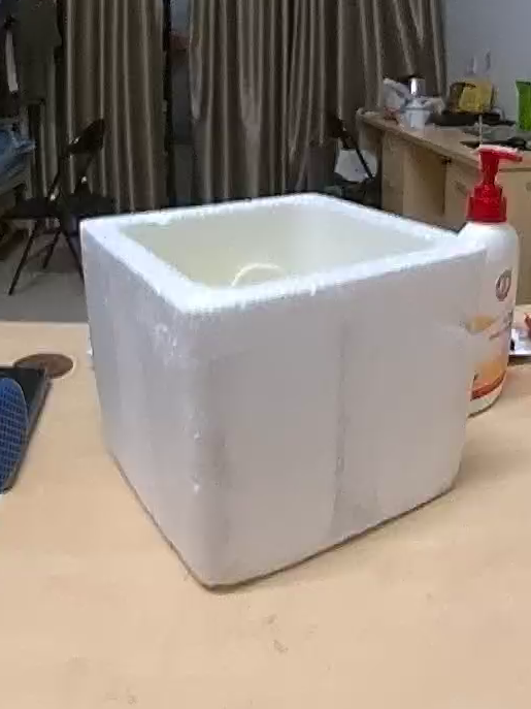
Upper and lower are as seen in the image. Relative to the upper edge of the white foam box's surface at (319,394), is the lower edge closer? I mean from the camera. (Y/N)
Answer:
N
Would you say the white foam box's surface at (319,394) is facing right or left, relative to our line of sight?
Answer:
Right
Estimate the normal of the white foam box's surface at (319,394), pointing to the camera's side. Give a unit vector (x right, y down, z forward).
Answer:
[0.51, 0.37, -0.78]
